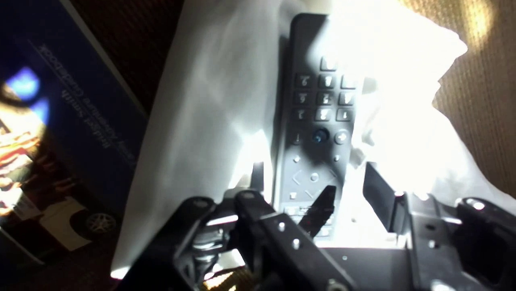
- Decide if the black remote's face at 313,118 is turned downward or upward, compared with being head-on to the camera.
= Down.
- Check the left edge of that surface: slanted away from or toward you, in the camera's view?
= Toward.
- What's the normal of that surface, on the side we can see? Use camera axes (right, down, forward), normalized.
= x=0.12, y=0.32, z=-0.94
